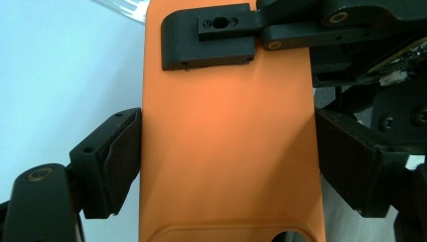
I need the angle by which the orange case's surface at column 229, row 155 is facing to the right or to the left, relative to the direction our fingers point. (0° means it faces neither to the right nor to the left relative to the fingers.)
0°
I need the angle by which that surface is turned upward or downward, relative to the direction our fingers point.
28° up
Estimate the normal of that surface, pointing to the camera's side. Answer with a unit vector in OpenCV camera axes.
(0.00, -0.18, -0.98)
